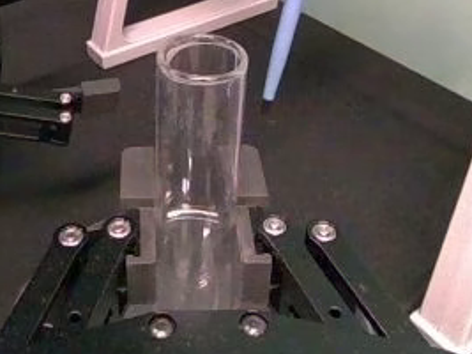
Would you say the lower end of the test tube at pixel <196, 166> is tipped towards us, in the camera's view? No.
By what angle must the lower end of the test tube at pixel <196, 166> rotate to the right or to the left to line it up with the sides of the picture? Turn it to the right by 1°.
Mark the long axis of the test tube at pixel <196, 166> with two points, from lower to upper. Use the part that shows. <194, 311> and <199, 34>
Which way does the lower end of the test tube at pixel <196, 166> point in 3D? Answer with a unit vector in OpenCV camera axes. [-0.04, 0.88, 0.47]
